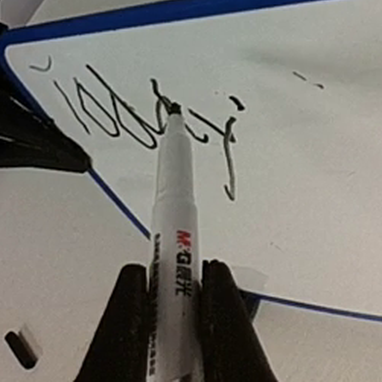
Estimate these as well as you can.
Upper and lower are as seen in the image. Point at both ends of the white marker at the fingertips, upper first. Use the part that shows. [175, 104] and [173, 381]
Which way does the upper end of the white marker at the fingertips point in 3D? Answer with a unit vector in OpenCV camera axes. x=-0.02, y=-0.69, z=0.72
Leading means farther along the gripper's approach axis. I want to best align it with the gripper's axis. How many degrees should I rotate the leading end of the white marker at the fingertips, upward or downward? Turn it upward by 1°.
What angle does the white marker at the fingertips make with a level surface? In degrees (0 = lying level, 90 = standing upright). 16°.
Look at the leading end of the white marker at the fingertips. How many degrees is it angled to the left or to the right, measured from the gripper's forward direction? 0°.
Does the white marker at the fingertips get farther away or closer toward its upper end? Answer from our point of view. Farther away.
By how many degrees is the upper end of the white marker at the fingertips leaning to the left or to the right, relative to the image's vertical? To the right by 1°.
